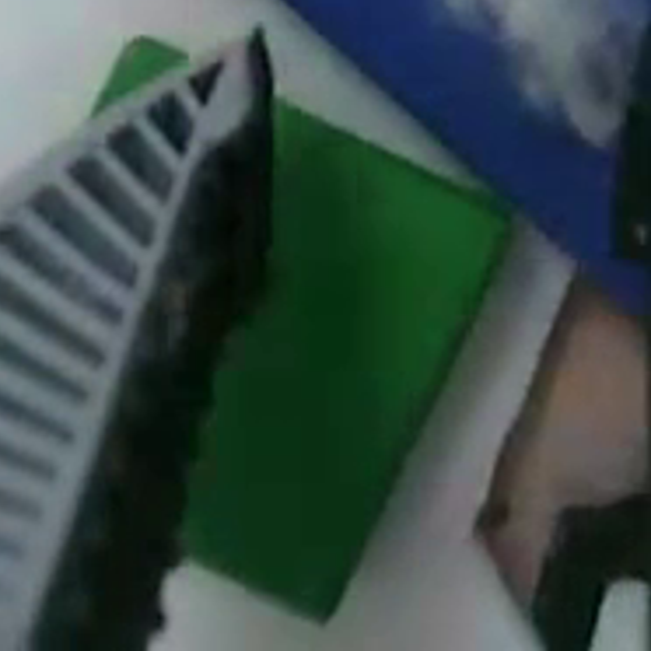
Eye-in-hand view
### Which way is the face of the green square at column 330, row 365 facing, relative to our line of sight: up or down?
down

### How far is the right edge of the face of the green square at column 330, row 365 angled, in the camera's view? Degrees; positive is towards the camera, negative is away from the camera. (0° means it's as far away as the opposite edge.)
5

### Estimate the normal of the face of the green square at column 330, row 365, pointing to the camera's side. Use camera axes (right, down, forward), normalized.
x=-0.09, y=0.26, z=-0.96

